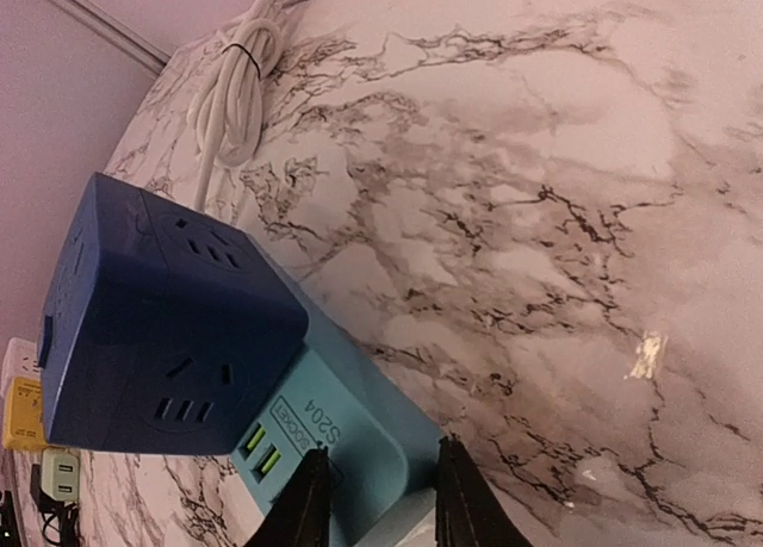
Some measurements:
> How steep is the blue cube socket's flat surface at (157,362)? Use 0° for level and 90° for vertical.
88 degrees
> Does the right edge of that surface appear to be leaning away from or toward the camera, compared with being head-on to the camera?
away from the camera
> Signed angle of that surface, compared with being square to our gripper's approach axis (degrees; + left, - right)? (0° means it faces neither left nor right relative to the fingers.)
-34
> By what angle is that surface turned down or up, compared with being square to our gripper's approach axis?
down by 10 degrees
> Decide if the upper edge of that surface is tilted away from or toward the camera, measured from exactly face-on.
toward the camera
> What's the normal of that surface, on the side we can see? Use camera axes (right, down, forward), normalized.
[0.58, 0.50, -0.64]
